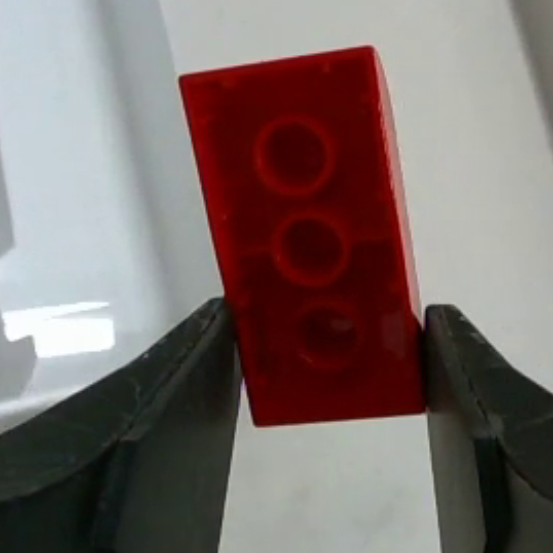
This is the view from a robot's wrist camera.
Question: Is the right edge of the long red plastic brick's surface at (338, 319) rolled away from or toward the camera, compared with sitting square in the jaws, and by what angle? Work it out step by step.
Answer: Normal (right, down, forward): [-0.19, 0.33, -0.92]
Line between the fingertips: [0.99, 0.00, -0.13]
Result: toward by 4 degrees

